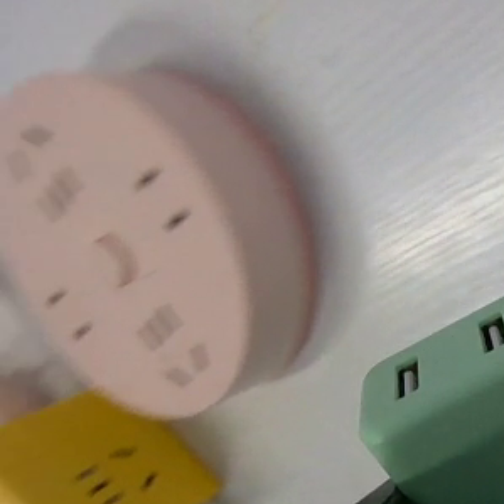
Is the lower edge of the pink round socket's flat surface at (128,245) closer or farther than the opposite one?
farther
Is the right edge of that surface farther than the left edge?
nope
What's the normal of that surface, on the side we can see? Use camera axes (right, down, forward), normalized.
x=-0.66, y=0.25, z=-0.71
